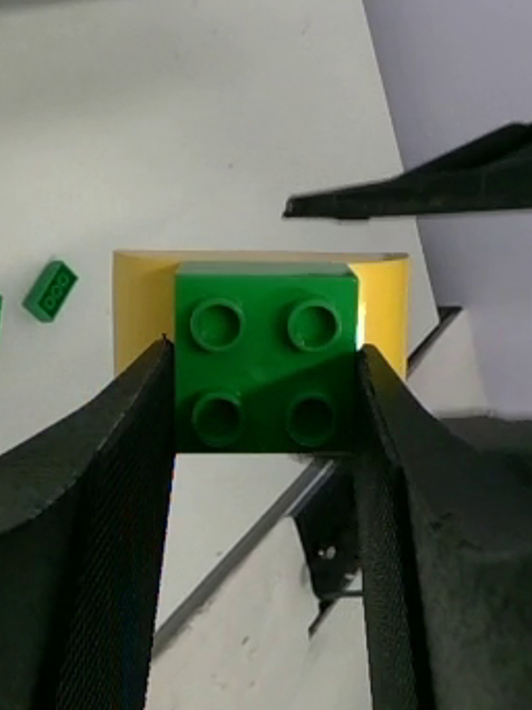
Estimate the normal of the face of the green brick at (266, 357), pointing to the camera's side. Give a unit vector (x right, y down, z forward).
(-0.02, 0.13, -0.99)
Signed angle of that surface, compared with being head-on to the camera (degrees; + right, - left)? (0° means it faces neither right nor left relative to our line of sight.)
-1
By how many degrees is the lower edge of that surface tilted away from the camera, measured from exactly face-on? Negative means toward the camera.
7
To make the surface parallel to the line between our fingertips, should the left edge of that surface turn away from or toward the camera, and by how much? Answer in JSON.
{"turn": "away", "degrees": 1}
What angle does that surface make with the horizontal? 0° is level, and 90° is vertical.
55°.
